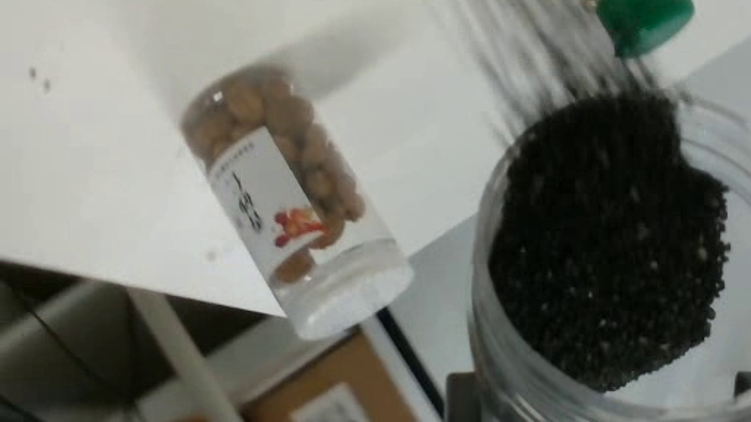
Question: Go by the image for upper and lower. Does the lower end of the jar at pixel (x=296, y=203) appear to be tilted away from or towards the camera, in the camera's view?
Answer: towards the camera

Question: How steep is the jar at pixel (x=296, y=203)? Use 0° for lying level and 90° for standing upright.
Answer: 87 degrees

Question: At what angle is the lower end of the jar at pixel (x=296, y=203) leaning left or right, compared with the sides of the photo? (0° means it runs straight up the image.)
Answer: 28 degrees right

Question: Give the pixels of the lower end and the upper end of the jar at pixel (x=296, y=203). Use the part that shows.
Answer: (x=359, y=322) and (x=228, y=75)

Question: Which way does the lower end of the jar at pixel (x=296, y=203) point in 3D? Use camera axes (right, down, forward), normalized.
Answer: x=0.45, y=0.84, z=-0.30

